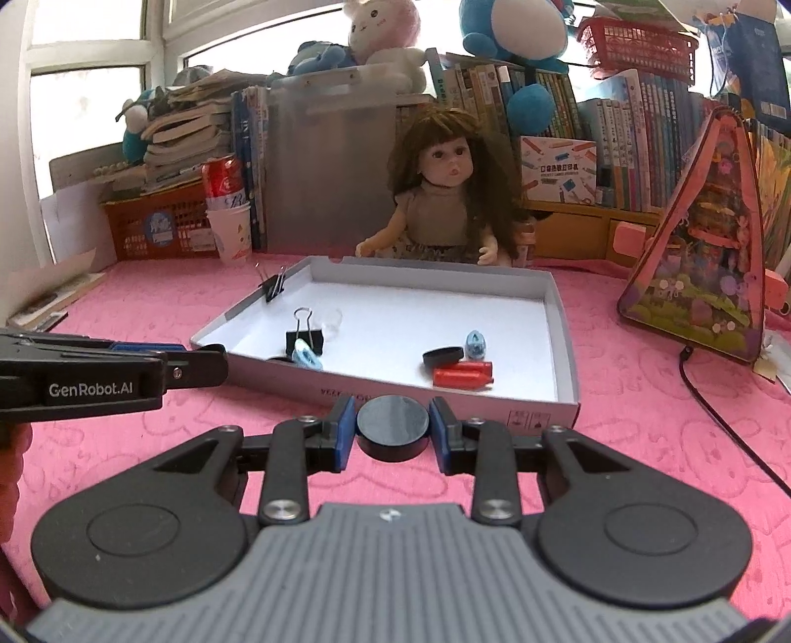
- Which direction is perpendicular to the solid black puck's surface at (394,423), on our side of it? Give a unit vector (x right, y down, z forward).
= (-0.02, -0.86, -0.51)
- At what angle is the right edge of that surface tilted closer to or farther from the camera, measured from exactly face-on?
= 2° closer to the camera
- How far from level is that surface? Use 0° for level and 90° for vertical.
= 2°
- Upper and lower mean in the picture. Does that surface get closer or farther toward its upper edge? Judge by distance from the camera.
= farther
